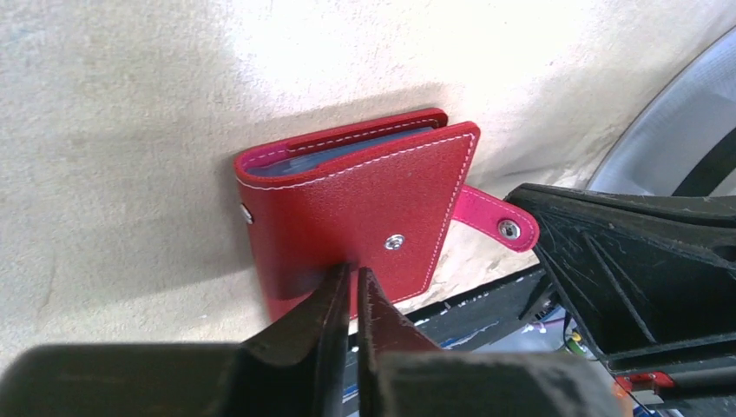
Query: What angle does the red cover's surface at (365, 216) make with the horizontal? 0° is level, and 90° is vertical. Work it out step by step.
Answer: Normal (right, down, forward): [0.46, 0.65, -0.60]
Up: [0.49, 0.64, -0.60]
Result: 2°
